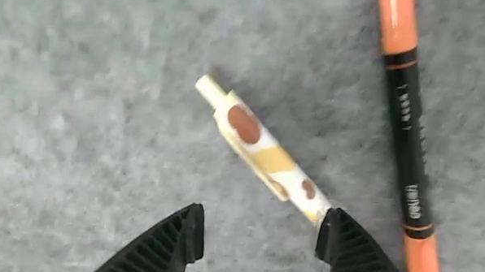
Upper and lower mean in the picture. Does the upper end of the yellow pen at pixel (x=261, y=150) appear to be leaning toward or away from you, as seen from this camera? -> toward me
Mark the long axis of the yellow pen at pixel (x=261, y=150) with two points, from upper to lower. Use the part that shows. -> (x=199, y=79) and (x=324, y=223)
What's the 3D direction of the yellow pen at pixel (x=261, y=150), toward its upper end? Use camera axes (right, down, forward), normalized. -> (-0.64, -0.73, -0.25)
